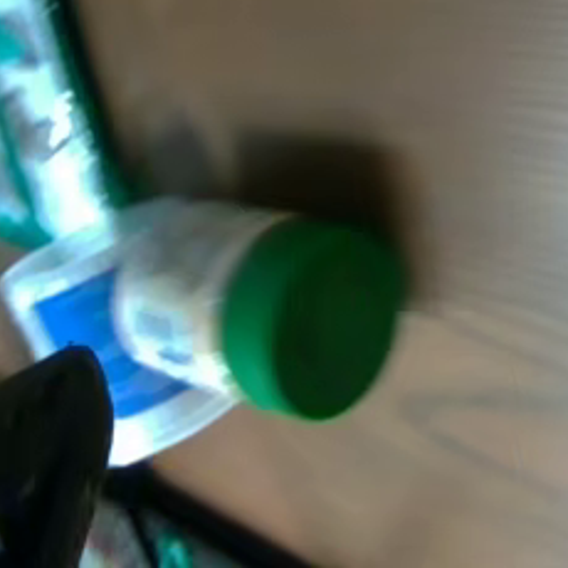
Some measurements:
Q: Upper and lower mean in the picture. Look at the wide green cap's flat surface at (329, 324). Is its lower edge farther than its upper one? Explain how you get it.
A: Normal (right, down, forward): (0.62, 0.19, -0.76)
Result: Yes.
